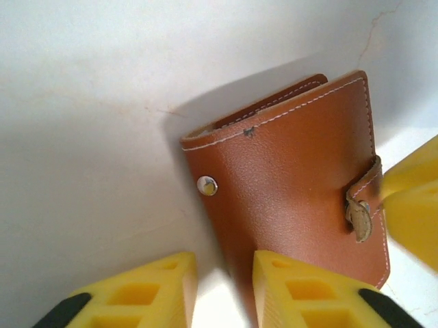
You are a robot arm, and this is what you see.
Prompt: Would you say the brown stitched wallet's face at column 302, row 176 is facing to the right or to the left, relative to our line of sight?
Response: to the right

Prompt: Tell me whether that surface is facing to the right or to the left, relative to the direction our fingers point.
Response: to the right

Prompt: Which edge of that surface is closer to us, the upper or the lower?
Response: the upper edge

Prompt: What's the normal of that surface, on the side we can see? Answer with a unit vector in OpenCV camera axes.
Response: (0.44, 0.18, -0.88)

